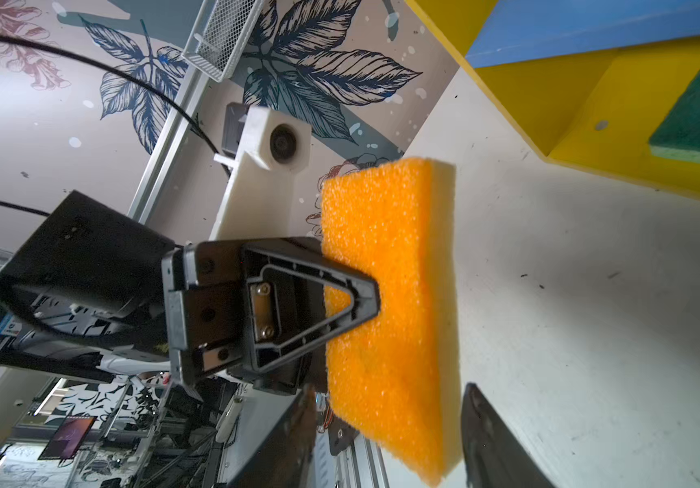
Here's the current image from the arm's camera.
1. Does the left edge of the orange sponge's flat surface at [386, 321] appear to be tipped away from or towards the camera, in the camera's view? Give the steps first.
Normal (right, down, forward): x=-0.76, y=0.07, z=-0.64
Result: Away.
